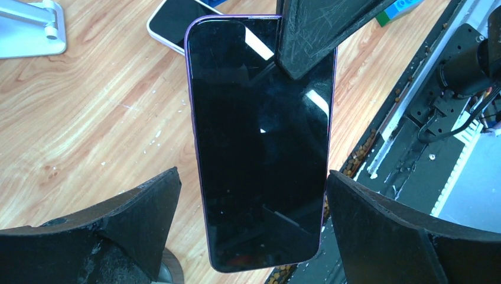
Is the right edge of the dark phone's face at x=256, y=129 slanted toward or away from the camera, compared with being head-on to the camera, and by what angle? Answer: Away by 7 deg.
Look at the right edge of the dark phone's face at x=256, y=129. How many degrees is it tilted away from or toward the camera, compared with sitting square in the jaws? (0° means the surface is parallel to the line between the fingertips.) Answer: Away by 6 deg.
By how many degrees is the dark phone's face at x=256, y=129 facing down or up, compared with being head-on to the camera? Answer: Down by 15 deg.
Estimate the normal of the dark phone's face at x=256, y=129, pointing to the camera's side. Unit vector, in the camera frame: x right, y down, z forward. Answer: (0.09, 0.31, -0.95)
